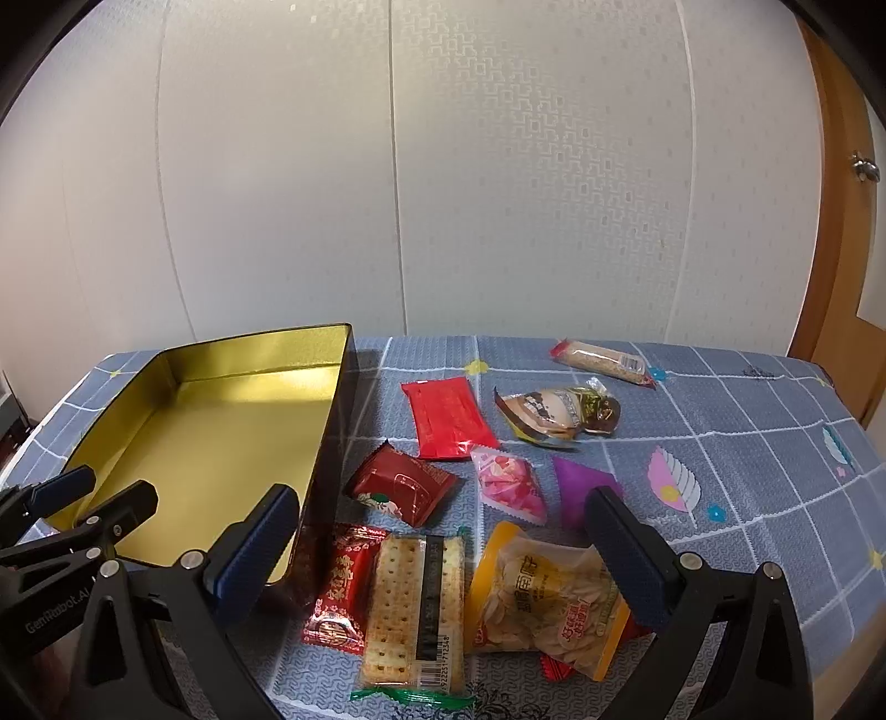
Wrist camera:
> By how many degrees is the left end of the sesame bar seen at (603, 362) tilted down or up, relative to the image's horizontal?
up by 15 degrees
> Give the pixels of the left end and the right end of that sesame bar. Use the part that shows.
(550, 349) and (656, 377)
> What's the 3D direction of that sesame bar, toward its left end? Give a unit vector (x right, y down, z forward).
[-0.86, -0.22, 0.47]
